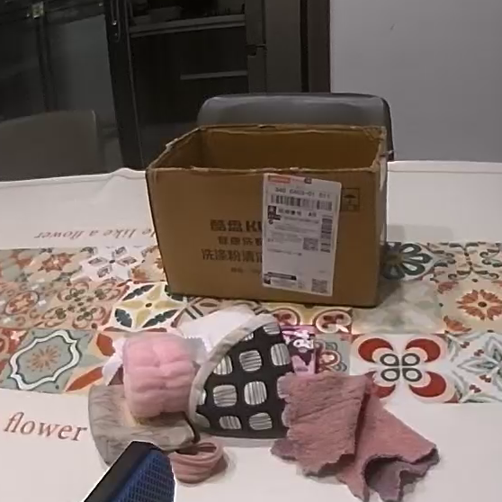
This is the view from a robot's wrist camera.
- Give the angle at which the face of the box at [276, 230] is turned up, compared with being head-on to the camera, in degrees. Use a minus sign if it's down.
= -29
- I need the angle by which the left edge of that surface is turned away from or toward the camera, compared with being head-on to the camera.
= Away by 17 deg.
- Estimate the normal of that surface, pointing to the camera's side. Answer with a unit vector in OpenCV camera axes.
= (-0.29, 0.50, -0.82)
